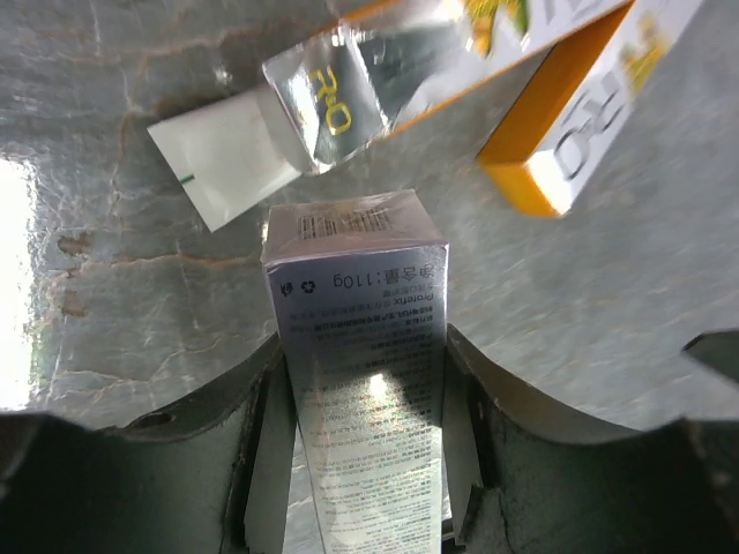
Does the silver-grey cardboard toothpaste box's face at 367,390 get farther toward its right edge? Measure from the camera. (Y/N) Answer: Y
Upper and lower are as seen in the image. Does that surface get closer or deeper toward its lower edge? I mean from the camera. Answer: deeper
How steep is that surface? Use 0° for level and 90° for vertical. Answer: 23°
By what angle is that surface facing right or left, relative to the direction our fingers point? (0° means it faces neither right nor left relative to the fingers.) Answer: 12° right
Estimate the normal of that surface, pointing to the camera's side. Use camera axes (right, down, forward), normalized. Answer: [0.18, 0.46, -0.87]
